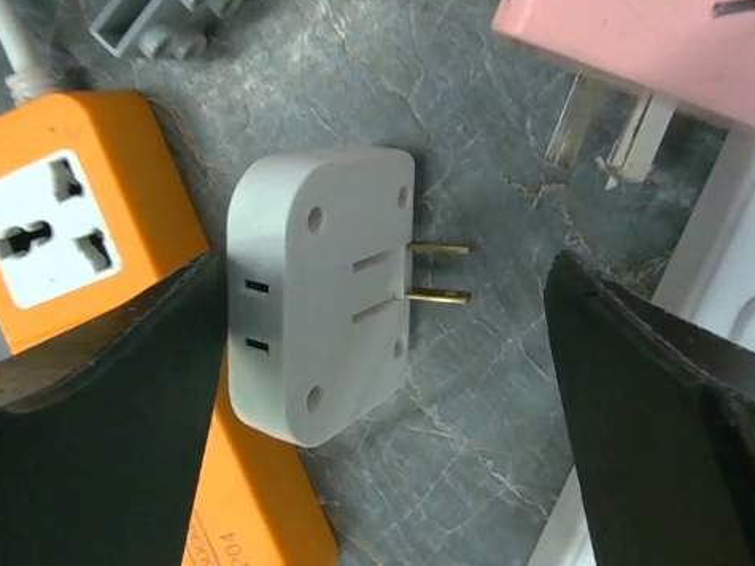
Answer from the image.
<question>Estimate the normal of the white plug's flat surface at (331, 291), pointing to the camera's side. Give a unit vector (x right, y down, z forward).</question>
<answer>(0.89, 0.14, -0.44)</answer>
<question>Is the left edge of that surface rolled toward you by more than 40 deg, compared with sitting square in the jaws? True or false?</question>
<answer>true</answer>
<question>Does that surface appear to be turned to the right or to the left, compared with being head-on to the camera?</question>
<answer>right</answer>
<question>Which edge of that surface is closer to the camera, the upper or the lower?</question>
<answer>upper</answer>
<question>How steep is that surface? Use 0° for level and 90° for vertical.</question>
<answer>74 deg</answer>
